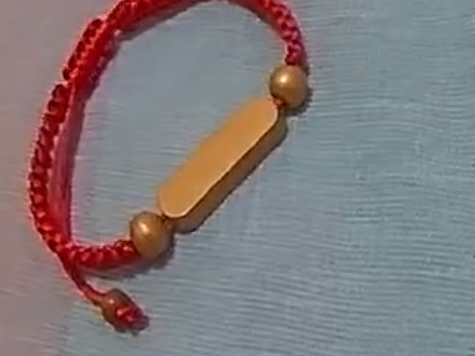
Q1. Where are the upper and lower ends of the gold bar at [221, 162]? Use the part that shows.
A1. [278, 106] and [166, 220]

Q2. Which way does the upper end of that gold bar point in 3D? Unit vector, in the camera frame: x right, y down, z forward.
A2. [0.73, -0.68, 0.08]

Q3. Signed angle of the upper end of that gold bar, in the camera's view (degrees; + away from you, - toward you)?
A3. 5

